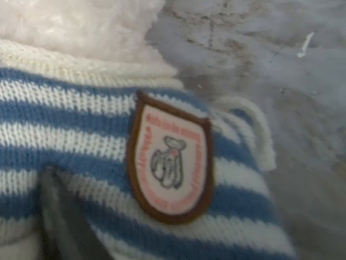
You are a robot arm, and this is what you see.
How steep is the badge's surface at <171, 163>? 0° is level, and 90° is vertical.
12°
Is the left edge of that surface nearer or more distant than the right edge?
Nearer
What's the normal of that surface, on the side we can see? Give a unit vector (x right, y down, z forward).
[0.54, -0.13, -0.83]
